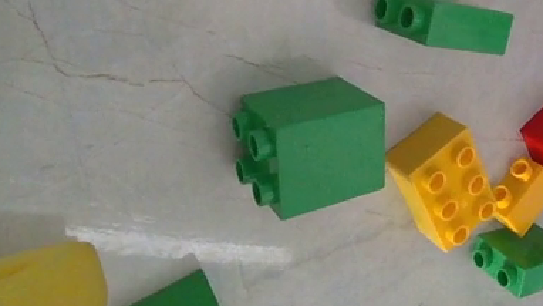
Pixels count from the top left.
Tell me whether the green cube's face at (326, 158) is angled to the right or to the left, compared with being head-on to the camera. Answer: to the right
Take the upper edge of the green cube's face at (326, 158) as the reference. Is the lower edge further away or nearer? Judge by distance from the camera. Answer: further away
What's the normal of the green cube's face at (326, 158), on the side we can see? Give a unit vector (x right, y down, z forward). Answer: [0.38, 0.37, -0.85]
